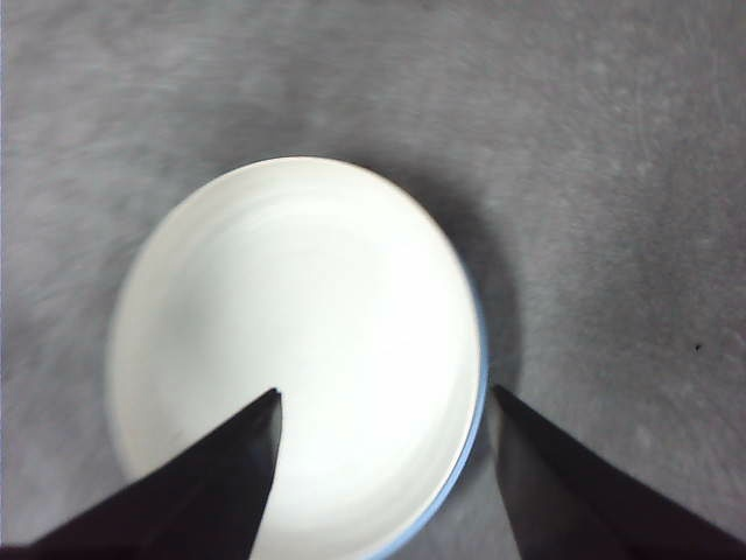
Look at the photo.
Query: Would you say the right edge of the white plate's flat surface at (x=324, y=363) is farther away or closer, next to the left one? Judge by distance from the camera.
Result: Closer
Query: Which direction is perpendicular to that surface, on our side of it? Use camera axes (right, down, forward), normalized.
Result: [-0.42, -0.24, -0.87]
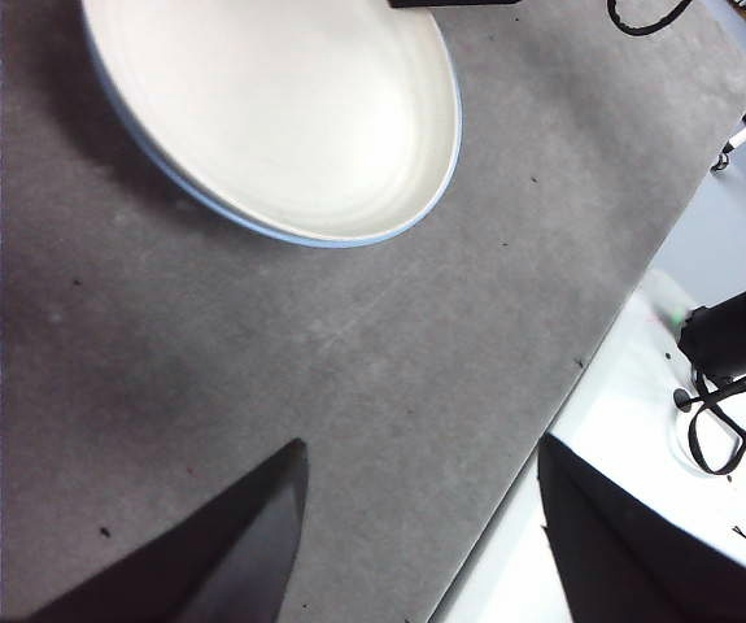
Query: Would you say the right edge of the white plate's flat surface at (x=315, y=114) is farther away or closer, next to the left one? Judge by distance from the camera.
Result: Farther away
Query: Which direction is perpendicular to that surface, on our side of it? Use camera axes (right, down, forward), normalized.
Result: [0.45, -0.16, -0.88]
